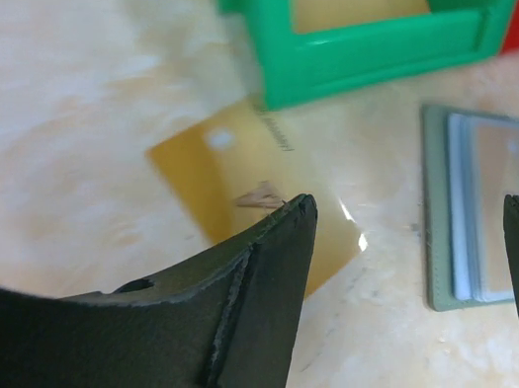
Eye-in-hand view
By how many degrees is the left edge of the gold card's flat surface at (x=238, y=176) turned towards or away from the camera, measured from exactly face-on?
7° towards the camera
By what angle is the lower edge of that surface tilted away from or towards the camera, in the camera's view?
8° towards the camera
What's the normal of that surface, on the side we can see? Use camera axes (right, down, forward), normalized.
x=0.16, y=-0.10, z=-0.98
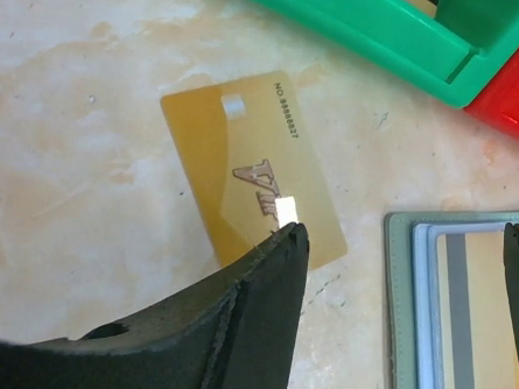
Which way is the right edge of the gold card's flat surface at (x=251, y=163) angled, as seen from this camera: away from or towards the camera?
away from the camera
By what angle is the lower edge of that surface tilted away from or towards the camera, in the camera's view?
8° towards the camera
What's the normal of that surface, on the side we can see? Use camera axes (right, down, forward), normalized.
x=0.32, y=-0.08, z=-0.94
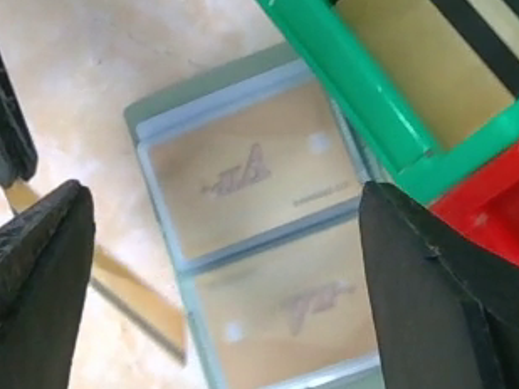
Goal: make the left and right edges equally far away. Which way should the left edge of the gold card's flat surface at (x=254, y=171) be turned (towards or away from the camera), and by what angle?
turn it 13° towards the camera
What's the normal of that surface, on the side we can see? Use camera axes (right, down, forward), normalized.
x=-0.22, y=-0.04, z=-0.98
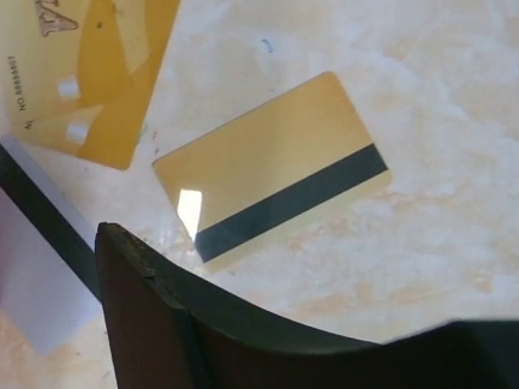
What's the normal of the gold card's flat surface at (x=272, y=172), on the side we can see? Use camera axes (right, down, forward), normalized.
x=0.35, y=0.06, z=-0.93
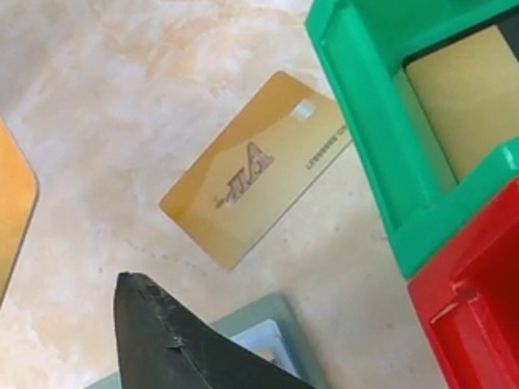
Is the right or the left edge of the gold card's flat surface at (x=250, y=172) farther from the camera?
the left edge
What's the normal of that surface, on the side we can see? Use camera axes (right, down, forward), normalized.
x=-0.39, y=-0.39, z=-0.84
